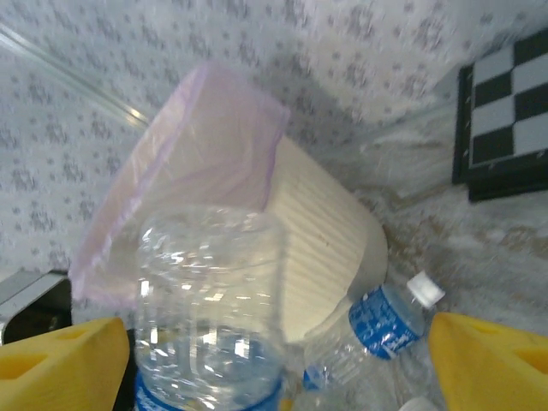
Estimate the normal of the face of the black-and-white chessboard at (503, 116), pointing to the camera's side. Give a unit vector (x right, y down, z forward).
x=-0.75, y=-0.47, z=-0.47
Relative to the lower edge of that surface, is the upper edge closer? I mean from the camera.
no
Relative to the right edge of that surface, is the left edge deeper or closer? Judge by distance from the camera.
deeper
